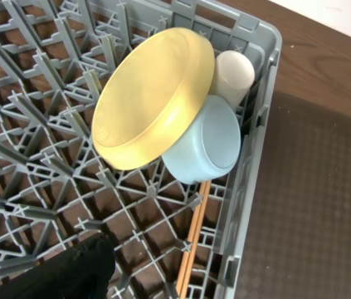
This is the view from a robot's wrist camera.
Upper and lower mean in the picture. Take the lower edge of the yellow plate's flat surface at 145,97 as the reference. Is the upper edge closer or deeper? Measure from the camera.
Deeper

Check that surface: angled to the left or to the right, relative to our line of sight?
Left

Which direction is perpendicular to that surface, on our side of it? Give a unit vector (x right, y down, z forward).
(-0.69, -0.40, -0.60)

